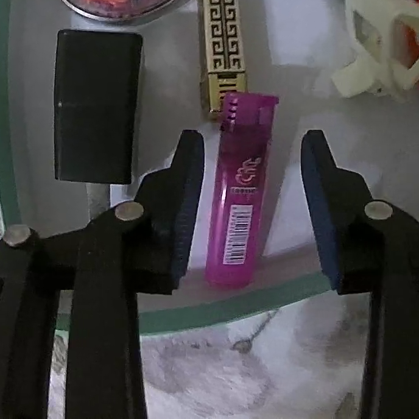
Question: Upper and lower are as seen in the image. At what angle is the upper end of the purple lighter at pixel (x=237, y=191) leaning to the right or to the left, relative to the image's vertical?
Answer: to the right by 6°

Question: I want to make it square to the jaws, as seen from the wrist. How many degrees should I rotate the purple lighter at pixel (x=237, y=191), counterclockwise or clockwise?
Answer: turn it counterclockwise by 6°

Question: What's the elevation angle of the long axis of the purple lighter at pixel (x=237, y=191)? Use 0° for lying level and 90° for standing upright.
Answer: 21°

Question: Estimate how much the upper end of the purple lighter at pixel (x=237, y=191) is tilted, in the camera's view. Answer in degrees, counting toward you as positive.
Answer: 24

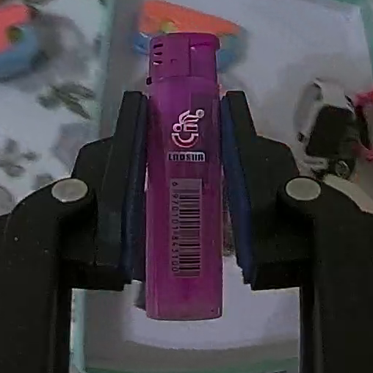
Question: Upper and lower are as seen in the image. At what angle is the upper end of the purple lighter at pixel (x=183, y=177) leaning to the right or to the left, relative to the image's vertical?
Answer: to the right by 1°

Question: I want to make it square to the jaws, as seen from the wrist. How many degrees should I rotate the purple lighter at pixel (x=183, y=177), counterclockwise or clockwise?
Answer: turn it counterclockwise by 2°

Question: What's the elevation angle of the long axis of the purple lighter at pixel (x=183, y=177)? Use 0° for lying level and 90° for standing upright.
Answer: 10°

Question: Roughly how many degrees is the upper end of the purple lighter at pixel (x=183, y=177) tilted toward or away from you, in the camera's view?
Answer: away from me by 2°

